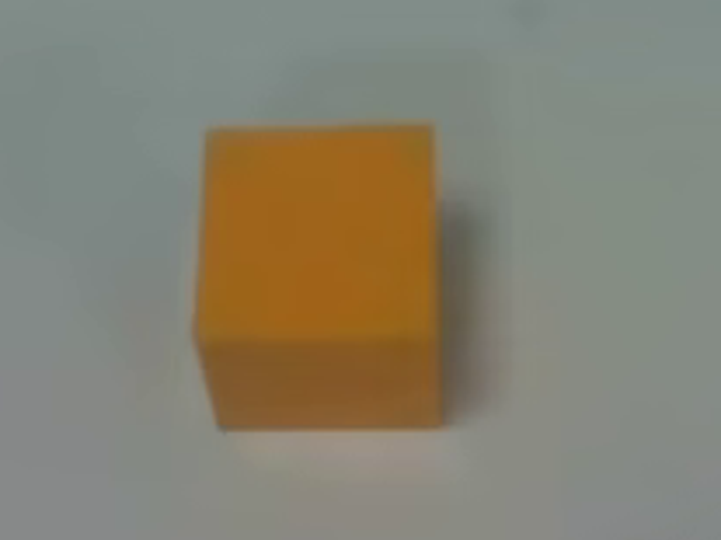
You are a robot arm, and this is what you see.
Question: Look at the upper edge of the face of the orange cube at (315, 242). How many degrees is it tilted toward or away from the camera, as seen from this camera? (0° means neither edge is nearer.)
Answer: 27 deg away

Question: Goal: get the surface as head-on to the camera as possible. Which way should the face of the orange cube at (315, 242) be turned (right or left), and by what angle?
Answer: turn it 5 deg right

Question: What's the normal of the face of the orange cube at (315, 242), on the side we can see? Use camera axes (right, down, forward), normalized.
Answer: x=-0.06, y=-0.45, z=-0.89

